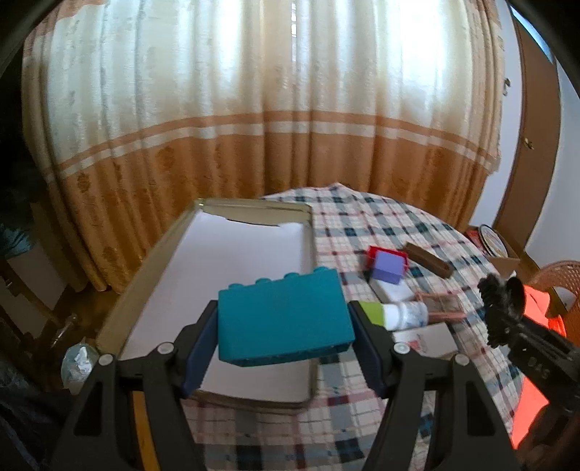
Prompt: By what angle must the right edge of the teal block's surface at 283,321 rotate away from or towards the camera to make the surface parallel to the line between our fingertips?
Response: turn it away from the camera by 10 degrees

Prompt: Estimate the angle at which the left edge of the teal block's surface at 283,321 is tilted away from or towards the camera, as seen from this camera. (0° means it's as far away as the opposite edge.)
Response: away by 9 degrees

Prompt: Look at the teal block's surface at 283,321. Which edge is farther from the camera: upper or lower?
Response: upper

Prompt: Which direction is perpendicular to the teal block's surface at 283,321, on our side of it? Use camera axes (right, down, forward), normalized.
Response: [-0.13, -0.63, -0.76]

